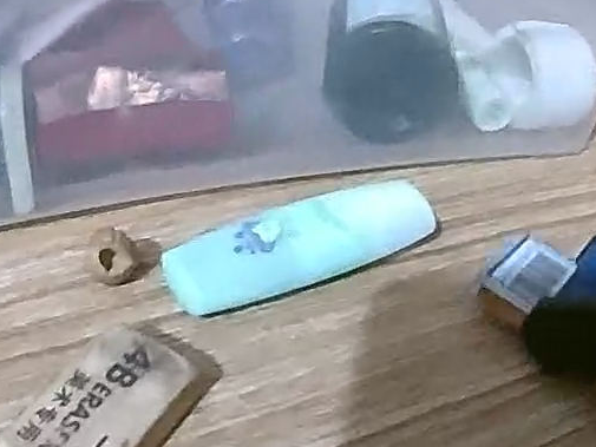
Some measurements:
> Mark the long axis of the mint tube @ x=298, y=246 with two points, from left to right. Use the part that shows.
x=166, y=293 and x=432, y=202
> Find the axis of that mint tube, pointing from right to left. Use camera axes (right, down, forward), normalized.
[-0.86, 0.28, -0.43]
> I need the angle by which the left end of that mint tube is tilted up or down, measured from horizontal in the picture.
19° down
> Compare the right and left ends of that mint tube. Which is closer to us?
left
